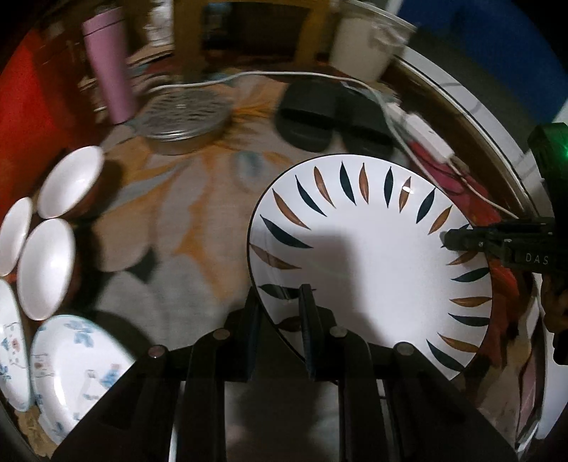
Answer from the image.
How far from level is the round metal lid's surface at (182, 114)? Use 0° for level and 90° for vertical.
1°

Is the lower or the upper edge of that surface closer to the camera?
lower

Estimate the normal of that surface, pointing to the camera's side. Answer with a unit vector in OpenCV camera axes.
[0.17, -0.46, -0.87]

